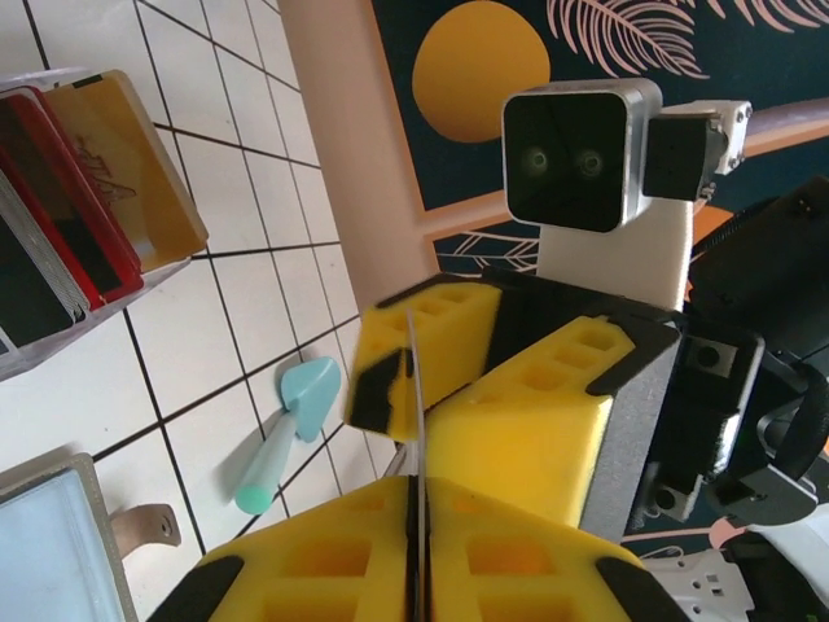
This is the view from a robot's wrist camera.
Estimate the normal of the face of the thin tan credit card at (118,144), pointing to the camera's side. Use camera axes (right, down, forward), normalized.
x=0.31, y=0.28, z=-0.91
